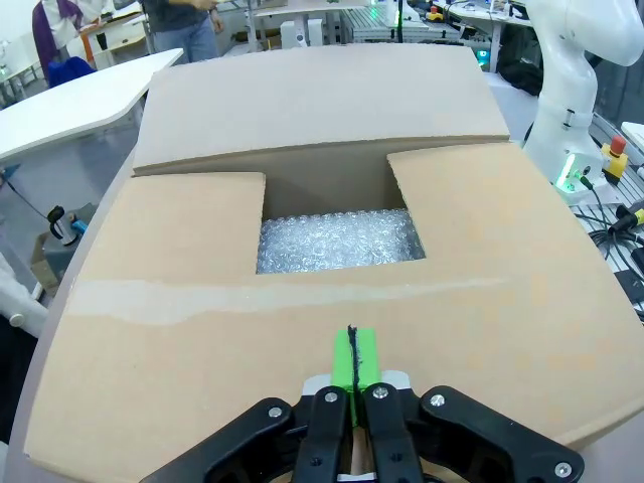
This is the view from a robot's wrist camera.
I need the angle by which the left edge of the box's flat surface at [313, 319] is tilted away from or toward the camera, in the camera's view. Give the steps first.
Normal (right, down, forward): (-0.06, -0.73, -0.68)
Result: away from the camera by 5°
